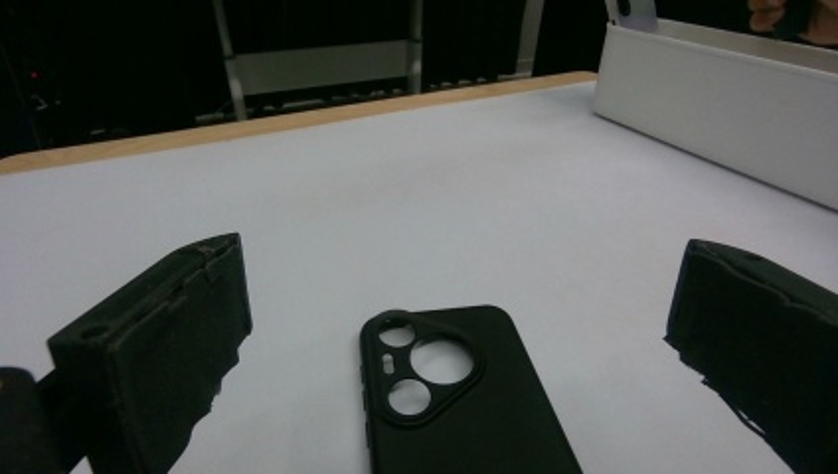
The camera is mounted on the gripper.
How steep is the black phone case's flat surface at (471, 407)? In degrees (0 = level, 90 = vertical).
1°

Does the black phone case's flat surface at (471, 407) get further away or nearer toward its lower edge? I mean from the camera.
nearer

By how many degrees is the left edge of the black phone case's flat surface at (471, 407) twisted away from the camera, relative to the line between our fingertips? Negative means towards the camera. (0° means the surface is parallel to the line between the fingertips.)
-2

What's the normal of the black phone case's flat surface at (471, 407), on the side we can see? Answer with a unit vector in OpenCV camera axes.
x=0.03, y=-0.81, z=-0.58

